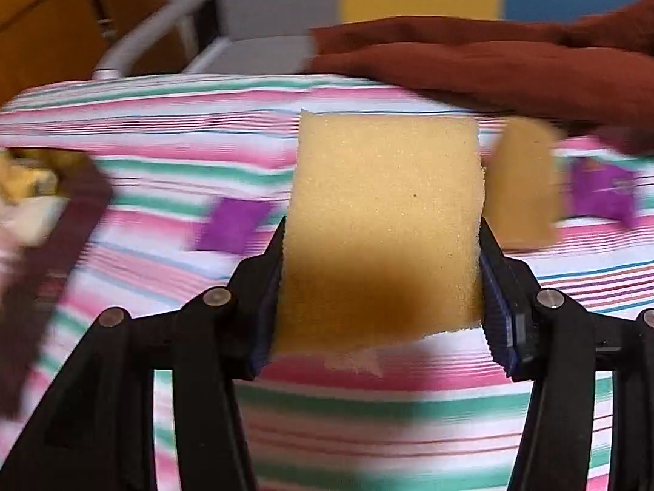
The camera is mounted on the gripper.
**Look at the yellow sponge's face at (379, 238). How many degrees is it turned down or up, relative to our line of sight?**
11° up

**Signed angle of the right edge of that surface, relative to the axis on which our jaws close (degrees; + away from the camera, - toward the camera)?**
6

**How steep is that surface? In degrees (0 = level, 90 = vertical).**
25°

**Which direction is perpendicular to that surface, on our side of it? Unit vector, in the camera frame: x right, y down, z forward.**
(-0.03, -0.17, -0.98)

